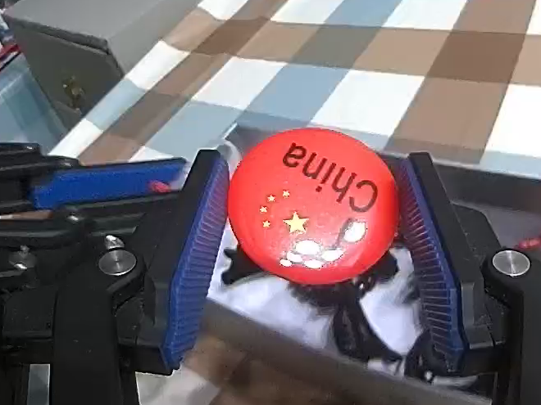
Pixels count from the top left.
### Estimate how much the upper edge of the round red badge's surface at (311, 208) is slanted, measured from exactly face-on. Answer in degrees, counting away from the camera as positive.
21

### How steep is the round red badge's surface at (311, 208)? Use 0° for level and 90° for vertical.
27 degrees

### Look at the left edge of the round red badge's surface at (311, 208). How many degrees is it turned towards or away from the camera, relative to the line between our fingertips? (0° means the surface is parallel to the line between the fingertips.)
Towards the camera by 3 degrees

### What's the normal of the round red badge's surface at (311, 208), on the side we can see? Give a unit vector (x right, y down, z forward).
x=-0.02, y=-0.37, z=-0.93

